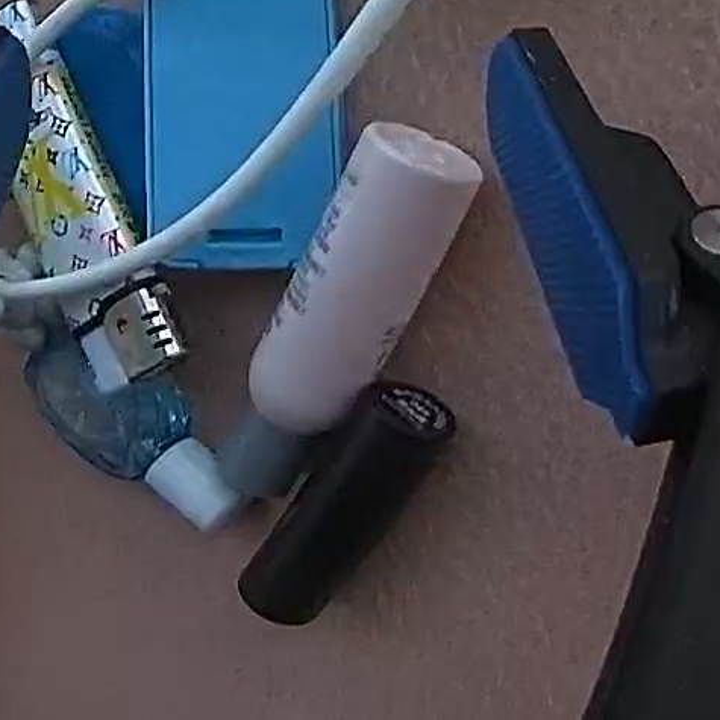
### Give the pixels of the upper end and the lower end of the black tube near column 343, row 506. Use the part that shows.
column 419, row 387 and column 262, row 620

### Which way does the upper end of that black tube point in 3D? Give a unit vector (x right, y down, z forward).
[0.42, -0.80, -0.43]

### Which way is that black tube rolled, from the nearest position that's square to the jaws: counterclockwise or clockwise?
clockwise

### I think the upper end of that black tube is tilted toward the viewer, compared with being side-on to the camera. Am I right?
yes

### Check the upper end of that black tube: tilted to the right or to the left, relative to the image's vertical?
to the right

